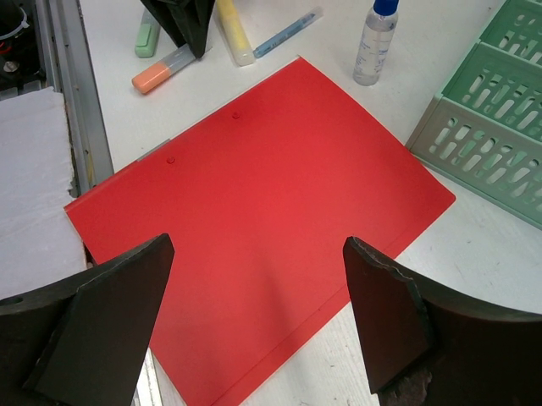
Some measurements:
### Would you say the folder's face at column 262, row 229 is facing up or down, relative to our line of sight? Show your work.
Normal (right, down, forward): [0.00, -0.38, -0.92]
Result: up

